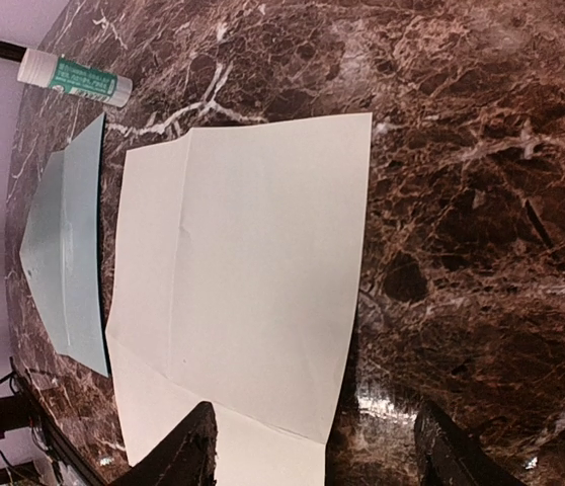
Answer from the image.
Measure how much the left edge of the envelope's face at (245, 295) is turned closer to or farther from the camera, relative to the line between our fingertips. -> 31° farther
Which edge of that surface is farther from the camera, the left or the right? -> left
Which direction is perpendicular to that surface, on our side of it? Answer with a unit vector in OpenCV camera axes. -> [-0.59, -0.02, -0.81]
